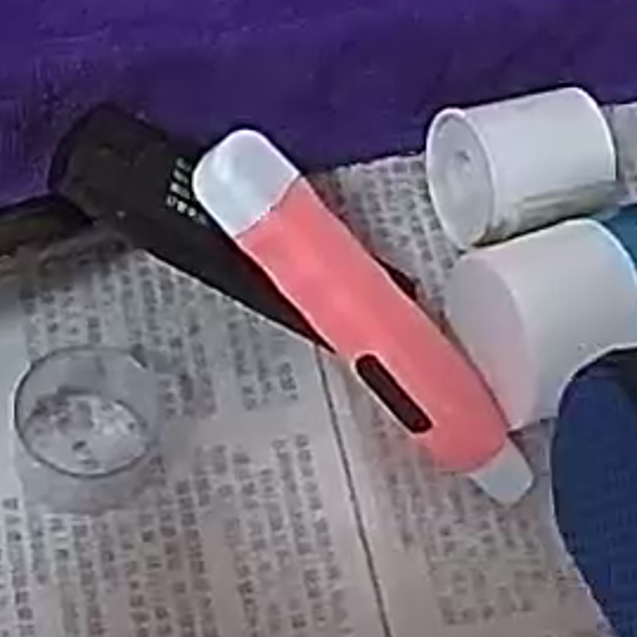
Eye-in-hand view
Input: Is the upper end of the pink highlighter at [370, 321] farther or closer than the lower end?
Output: Closer.
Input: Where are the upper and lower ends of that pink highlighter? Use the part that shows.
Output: [211, 149] and [527, 493]
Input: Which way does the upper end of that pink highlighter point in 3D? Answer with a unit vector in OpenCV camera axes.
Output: x=-0.66, y=-0.72, z=-0.20
